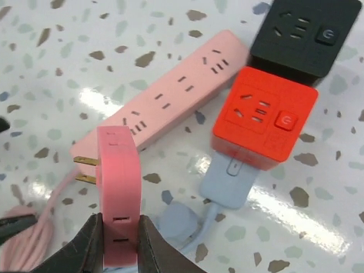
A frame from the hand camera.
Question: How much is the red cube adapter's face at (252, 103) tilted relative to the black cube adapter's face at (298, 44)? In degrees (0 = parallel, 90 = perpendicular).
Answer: 2°

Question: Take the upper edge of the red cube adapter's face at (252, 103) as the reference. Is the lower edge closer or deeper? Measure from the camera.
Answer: closer

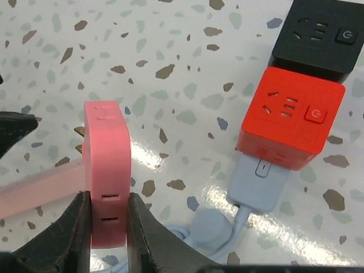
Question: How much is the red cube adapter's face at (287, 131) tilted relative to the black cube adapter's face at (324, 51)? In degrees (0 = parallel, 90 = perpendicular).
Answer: 2°

